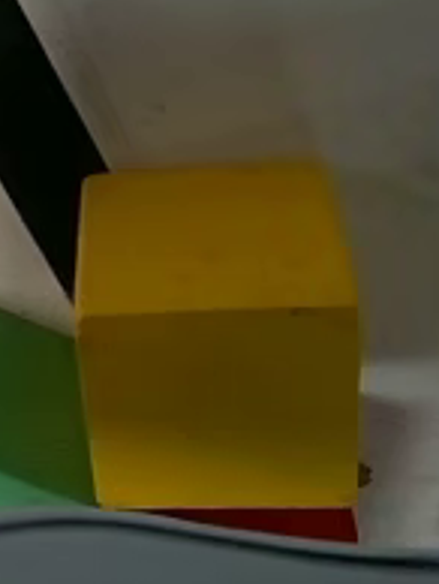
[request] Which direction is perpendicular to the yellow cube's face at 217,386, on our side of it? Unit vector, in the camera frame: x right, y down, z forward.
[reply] (0.07, 0.49, -0.87)
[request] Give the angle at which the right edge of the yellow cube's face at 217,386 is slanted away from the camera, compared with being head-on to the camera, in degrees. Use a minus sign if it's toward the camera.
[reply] 4
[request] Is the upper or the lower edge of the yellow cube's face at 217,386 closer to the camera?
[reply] the upper edge
